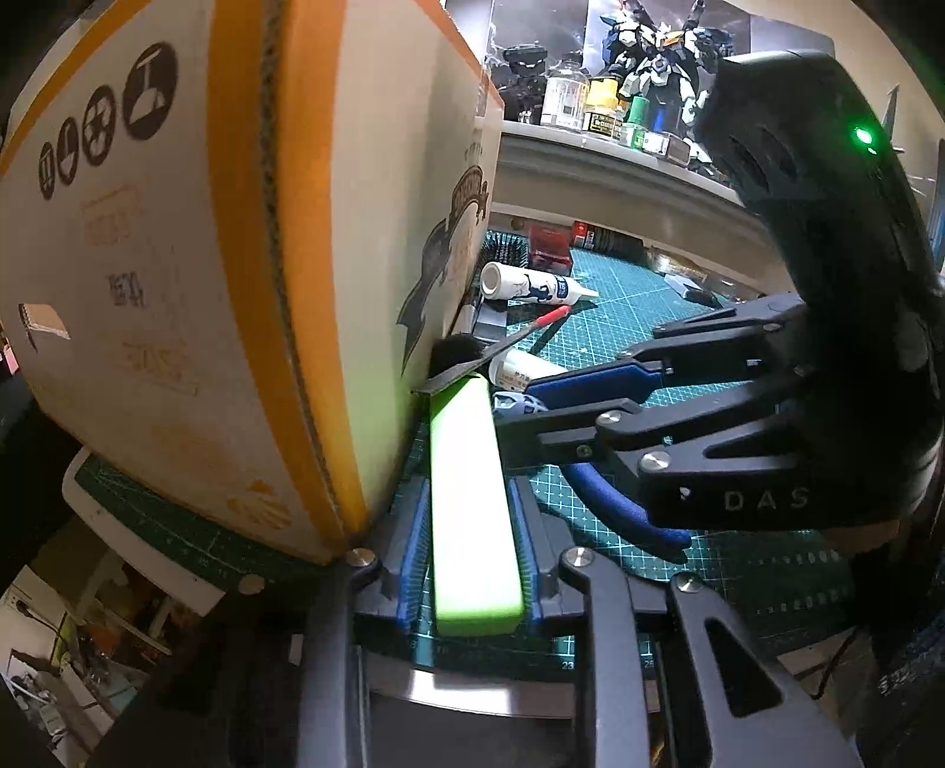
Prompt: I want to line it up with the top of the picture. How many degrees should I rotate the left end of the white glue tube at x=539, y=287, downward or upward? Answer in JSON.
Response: {"turn": "down", "degrees": 8}

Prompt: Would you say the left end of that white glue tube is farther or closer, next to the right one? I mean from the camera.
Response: Closer

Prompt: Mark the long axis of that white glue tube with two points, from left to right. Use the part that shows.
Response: x=479, y=280 and x=598, y=297

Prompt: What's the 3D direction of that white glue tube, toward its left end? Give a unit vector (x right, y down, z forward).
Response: x=-0.89, y=0.03, z=-0.45

